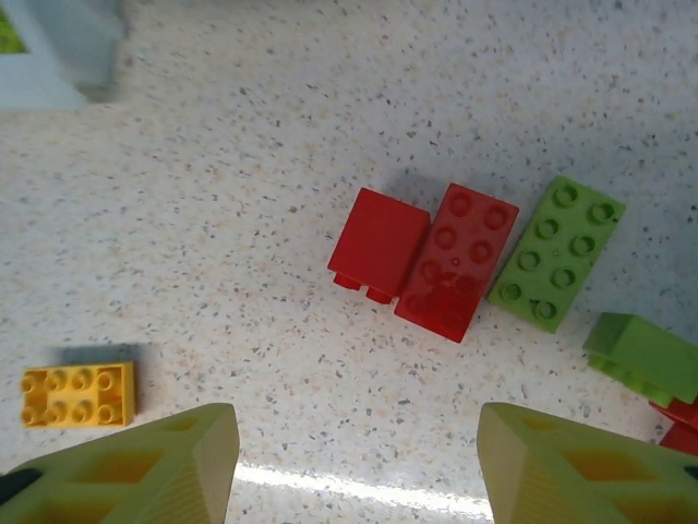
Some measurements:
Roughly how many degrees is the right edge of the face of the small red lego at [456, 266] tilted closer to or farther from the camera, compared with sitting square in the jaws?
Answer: Closer to the camera by 12°.
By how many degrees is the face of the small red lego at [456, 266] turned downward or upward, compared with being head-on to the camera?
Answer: Upward by 4°.
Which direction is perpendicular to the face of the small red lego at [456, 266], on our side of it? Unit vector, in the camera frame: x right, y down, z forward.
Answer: (-0.22, -0.08, -0.97)
